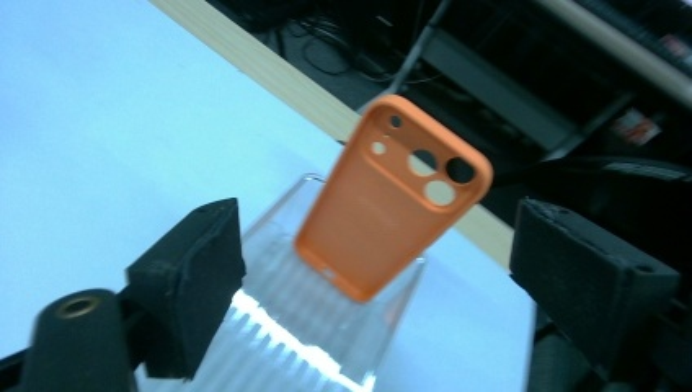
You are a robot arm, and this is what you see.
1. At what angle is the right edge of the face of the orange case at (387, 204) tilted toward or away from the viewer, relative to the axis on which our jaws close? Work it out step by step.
Normal (right, down, forward): (-0.46, 0.48, -0.75)
Line between the fingertips: (1.00, 0.01, 0.01)
Result: 28 deg toward.
